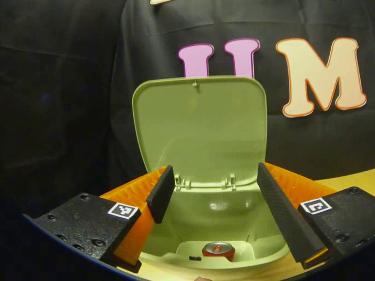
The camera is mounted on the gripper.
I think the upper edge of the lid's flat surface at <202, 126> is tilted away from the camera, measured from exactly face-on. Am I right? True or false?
false
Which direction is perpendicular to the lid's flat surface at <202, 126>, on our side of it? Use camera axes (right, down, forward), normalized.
x=-0.14, y=0.45, z=-0.88
